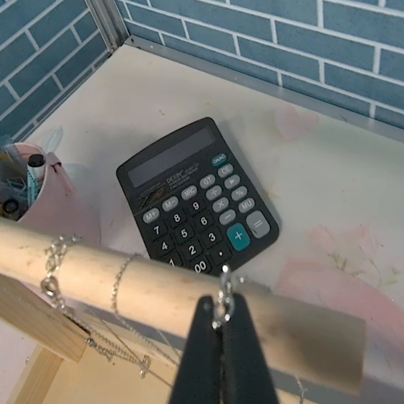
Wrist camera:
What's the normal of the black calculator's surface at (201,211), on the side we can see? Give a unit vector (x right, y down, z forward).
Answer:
[-0.15, -0.38, -0.91]
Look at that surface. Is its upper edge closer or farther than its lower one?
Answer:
farther
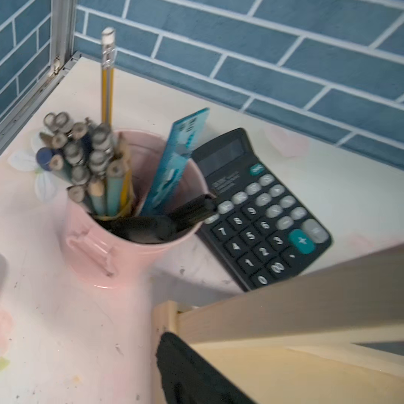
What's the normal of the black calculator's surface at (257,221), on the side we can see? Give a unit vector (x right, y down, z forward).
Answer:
[0.54, -0.41, -0.74]
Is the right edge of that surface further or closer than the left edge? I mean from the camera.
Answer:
further
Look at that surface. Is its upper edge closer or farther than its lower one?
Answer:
farther
